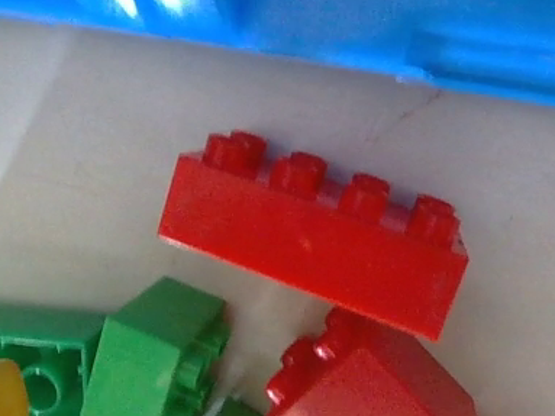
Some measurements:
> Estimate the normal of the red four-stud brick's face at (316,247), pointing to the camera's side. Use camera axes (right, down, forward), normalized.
(-0.24, 0.18, -0.95)
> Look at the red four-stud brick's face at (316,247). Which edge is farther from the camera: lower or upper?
lower
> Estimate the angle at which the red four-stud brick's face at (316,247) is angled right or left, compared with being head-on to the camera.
10° left
